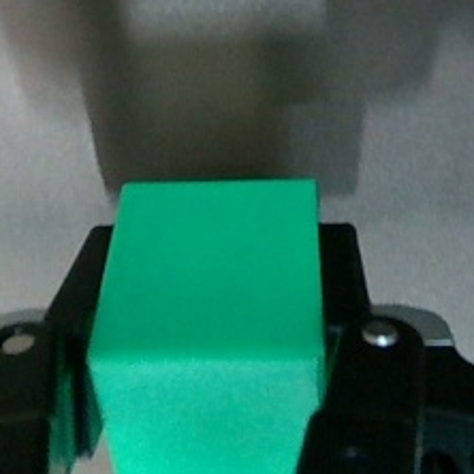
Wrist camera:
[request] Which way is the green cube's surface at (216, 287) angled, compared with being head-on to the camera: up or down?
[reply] up
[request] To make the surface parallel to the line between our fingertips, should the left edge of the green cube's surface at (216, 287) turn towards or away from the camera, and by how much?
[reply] 0°
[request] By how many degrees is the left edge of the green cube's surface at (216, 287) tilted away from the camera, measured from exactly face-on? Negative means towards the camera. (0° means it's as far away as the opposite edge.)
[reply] 4
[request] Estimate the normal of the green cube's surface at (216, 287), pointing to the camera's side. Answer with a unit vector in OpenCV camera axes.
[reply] x=-0.04, y=-0.70, z=-0.72
